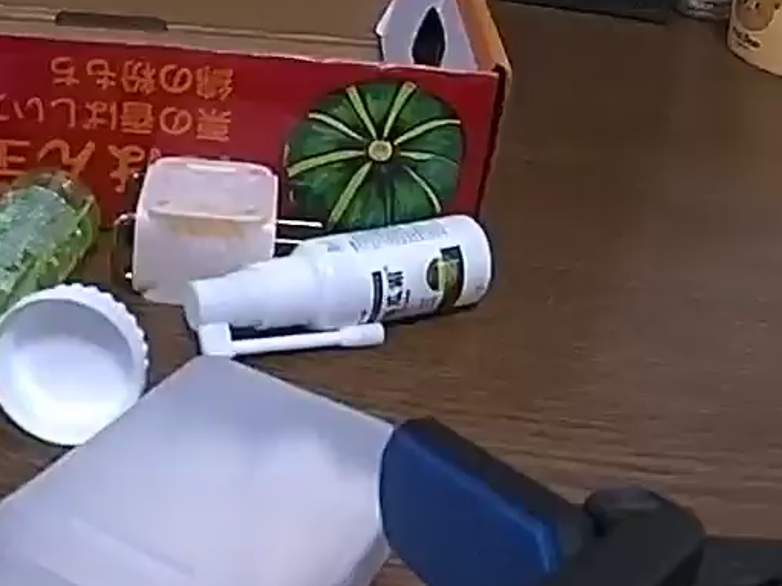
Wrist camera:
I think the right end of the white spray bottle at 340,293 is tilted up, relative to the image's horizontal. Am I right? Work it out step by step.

Ends: right 491,253; left 187,331
Result: yes

